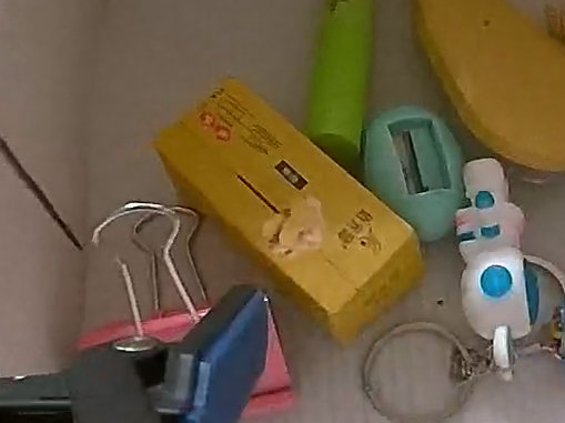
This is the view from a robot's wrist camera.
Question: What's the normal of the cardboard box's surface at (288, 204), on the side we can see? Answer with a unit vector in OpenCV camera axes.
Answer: (-0.13, -0.41, -0.91)

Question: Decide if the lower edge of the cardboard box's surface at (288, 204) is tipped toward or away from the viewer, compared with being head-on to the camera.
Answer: toward

